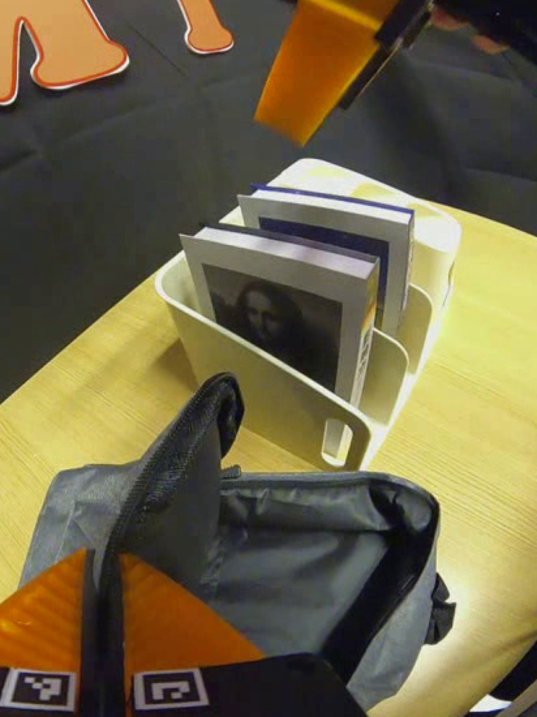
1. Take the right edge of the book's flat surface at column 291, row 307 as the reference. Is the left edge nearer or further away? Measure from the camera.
Further away.
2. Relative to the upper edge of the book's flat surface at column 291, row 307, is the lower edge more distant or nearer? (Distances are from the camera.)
More distant.
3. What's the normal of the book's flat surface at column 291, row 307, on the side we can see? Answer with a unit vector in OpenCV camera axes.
[-0.57, 0.61, -0.55]
